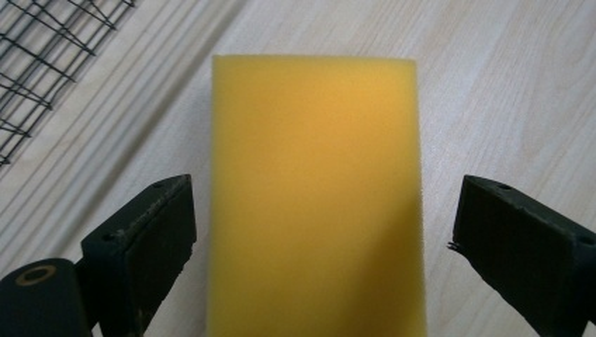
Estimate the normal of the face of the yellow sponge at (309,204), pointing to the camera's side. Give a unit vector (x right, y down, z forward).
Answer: x=0.09, y=-0.09, z=-0.99
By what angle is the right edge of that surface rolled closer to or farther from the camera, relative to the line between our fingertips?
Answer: Farther by 5°.
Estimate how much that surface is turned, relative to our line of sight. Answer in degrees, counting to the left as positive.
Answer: -7
